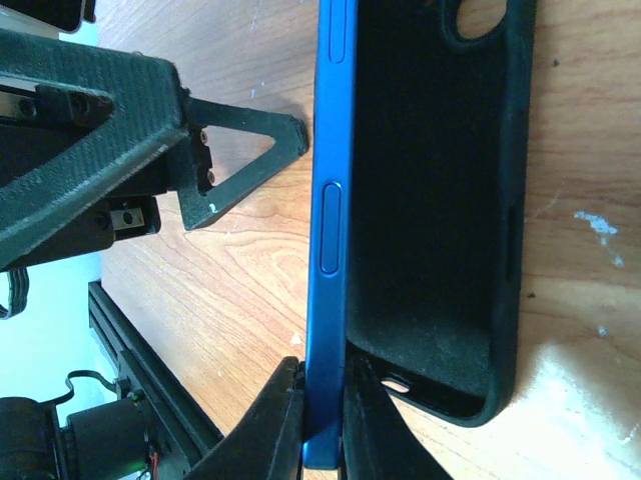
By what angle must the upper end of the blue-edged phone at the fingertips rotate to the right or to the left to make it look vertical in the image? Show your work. Ends: upper 337,0; lower 323,469
Result: turn it 2° to the left
